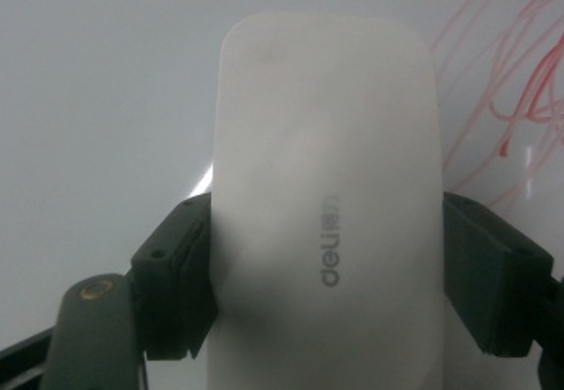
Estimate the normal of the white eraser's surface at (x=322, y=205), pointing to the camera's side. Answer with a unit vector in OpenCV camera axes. [0.00, -0.14, -0.99]
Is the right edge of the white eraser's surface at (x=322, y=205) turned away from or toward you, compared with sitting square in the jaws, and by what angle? 2° away from me
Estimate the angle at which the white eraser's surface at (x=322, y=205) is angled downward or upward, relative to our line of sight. 7° upward
